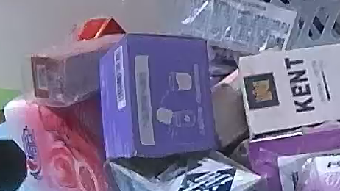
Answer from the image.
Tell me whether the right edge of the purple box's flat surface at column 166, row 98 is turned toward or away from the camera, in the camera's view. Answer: away from the camera
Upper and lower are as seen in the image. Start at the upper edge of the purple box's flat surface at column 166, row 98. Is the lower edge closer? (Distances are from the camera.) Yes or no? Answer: yes
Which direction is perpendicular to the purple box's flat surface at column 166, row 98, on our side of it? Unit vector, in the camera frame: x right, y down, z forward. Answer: (0.36, -0.27, -0.89)
